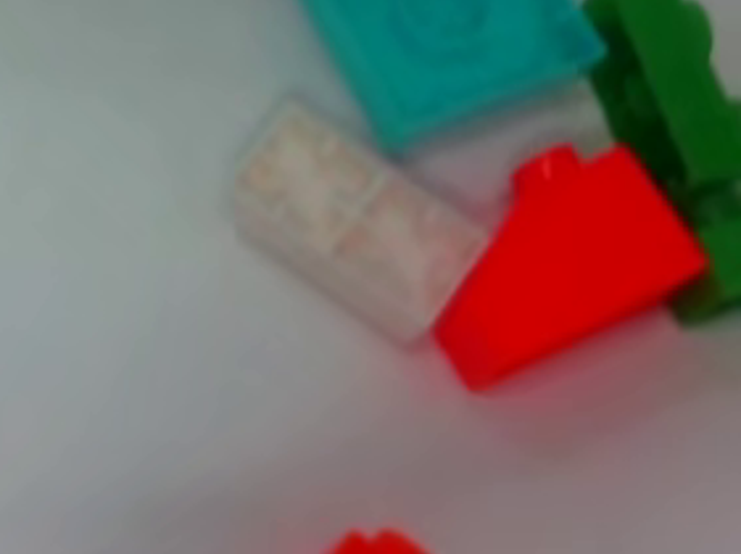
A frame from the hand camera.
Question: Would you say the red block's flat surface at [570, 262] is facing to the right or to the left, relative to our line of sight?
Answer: Right.

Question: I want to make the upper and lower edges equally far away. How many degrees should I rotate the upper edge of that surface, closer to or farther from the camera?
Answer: Turn it 19 degrees closer to the camera.

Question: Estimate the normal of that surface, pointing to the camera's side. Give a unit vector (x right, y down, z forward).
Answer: x=0.20, y=-0.30, z=-0.93

